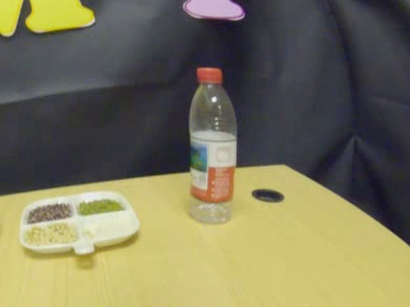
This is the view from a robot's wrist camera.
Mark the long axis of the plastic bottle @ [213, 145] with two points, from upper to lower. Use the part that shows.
[207, 67] and [209, 223]
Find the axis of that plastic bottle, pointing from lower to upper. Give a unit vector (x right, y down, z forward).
x=0.04, y=-0.99, z=-0.16
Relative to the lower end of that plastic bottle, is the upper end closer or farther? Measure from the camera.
Closer
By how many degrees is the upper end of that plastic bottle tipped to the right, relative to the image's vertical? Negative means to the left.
-1
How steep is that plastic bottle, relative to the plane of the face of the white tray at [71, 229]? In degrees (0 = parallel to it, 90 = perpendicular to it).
84 deg
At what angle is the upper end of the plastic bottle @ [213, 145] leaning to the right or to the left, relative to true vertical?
0 deg
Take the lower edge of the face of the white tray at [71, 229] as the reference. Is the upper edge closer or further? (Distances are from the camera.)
Further
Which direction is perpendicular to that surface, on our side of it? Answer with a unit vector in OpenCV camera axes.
x=0.03, y=-0.96, z=-0.27
